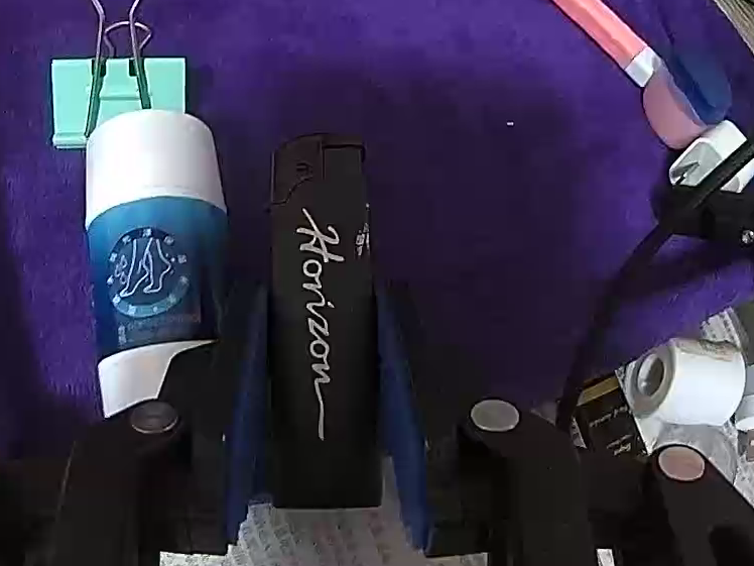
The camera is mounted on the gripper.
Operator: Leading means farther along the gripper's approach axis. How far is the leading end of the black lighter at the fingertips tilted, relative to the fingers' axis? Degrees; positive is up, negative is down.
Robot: 46
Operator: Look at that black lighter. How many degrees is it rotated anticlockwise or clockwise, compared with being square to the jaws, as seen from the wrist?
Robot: anticlockwise by 1°
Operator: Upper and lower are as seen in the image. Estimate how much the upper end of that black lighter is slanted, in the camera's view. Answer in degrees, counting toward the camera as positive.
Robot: -13
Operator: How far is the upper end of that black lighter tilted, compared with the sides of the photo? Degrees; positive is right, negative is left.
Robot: -1
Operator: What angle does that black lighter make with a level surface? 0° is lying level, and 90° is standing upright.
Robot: 4°
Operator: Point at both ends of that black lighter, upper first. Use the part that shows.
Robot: <321, 134> and <327, 509>
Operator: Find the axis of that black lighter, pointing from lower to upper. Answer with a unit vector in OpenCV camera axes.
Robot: (-0.05, -0.97, 0.26)
